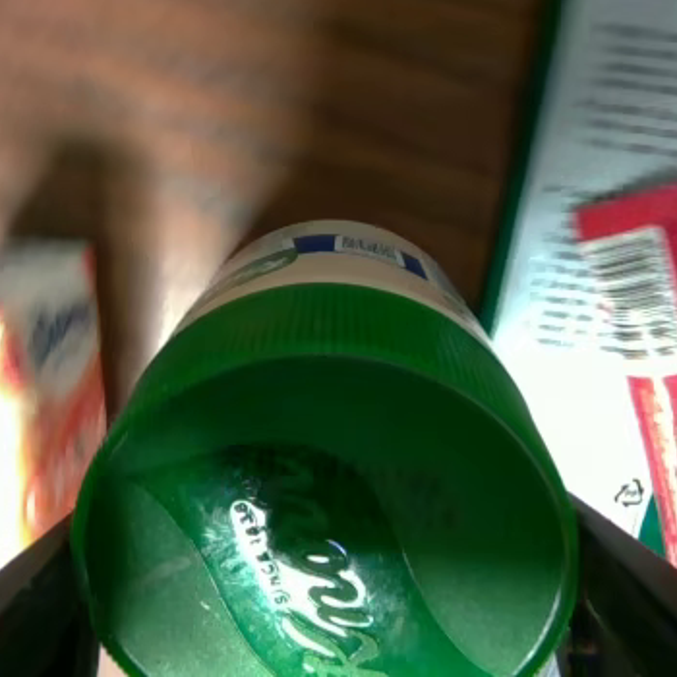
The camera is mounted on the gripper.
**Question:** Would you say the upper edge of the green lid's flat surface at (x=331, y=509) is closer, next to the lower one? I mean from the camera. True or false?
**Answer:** True.

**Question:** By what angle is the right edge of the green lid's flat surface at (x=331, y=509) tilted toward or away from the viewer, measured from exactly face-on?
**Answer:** 0°.

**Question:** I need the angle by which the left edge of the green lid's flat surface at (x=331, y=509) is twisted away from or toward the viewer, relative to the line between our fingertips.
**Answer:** Away by 2°.

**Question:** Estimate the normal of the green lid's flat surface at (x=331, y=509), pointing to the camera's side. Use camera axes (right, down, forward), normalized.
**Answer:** [0.01, 0.27, -0.96]

